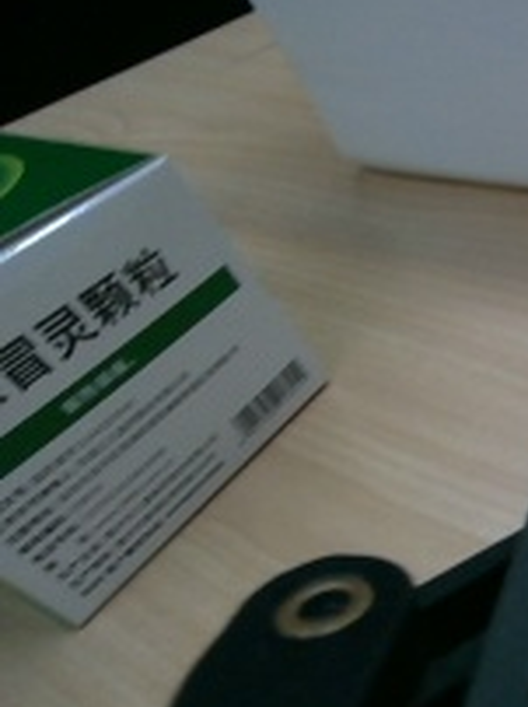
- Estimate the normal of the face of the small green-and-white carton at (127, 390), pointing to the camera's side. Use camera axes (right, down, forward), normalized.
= (0.61, 0.20, -0.76)
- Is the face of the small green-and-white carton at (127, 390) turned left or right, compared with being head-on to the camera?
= Right.
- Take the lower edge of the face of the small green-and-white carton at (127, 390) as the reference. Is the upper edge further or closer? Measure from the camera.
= Closer.
